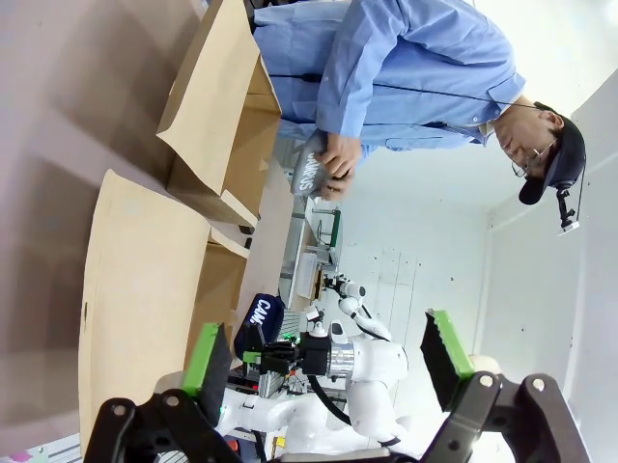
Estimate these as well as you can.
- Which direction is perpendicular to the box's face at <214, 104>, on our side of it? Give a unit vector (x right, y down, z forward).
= x=0.98, y=0.18, z=-0.06
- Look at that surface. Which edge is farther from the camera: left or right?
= Right.
